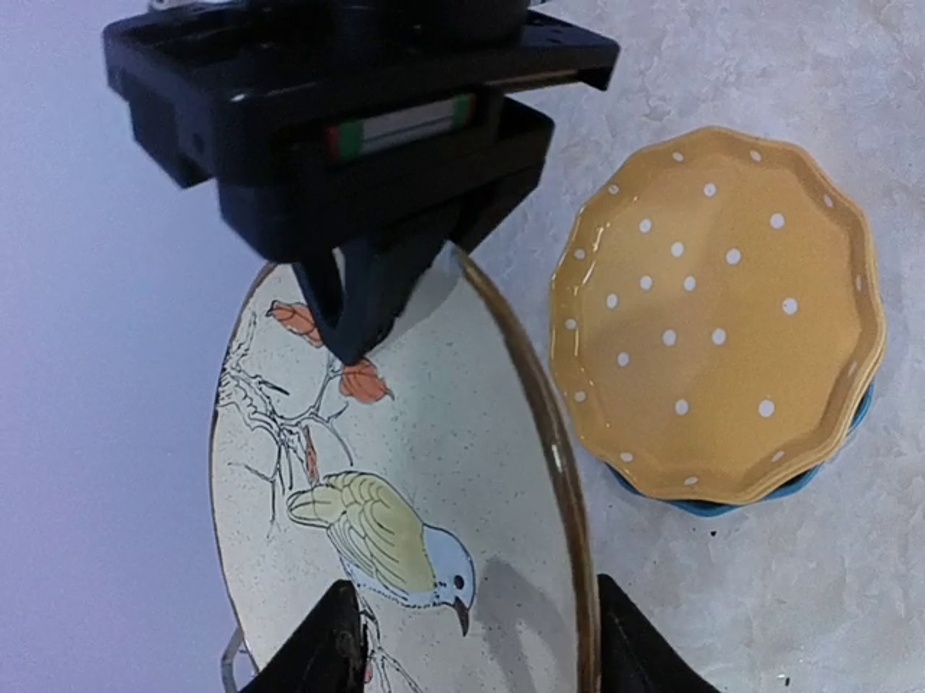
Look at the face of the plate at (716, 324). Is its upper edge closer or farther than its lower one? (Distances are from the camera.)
farther
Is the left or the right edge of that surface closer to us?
right
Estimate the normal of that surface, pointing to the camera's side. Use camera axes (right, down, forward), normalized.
x=-0.77, y=-0.11, z=-0.63
